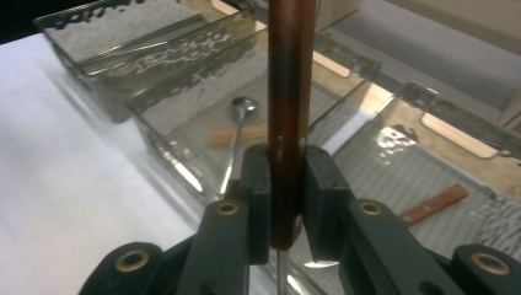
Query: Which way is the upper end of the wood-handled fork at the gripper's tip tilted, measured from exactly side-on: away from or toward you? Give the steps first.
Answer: Ends: upper (294, 0); lower (281, 293)
Axis, lower to upper (right, down, forward): x=0.01, y=-0.96, z=-0.30
Result: toward
